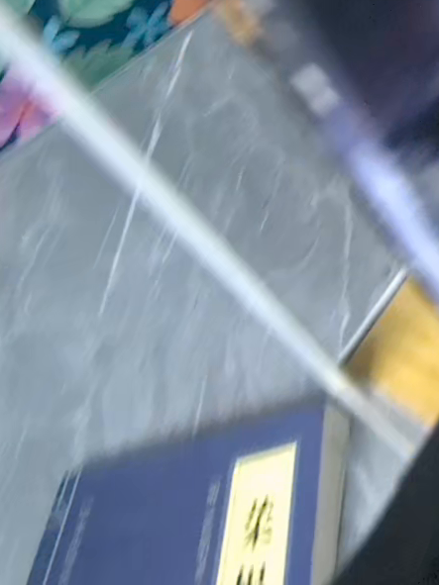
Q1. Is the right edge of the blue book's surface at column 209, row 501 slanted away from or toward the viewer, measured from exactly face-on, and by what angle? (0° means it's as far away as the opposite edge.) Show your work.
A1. Normal (right, down, forward): (-0.54, -0.34, -0.77)
Result: 33° toward

